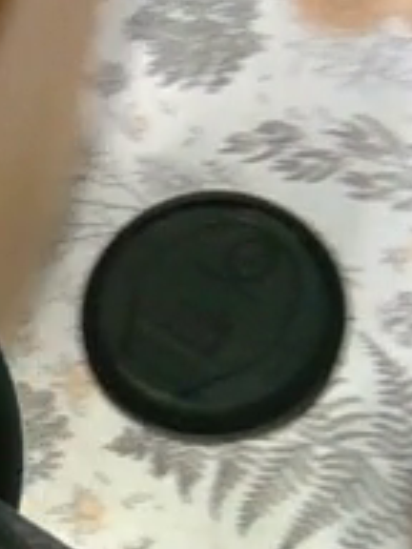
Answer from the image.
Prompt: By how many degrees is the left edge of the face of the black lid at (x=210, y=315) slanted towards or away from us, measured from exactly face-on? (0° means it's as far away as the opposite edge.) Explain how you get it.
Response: Normal (right, down, forward): (0.00, -0.28, -0.96)
Result: 0 degrees

